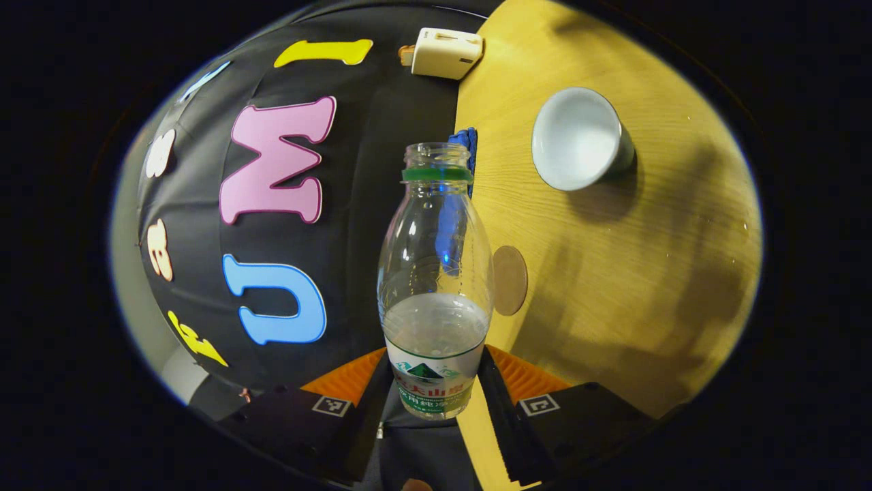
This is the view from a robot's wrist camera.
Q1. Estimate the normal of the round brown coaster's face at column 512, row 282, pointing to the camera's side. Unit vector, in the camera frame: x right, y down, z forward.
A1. [-0.98, -0.02, -0.22]

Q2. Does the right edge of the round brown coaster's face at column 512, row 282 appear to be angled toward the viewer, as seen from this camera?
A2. Yes

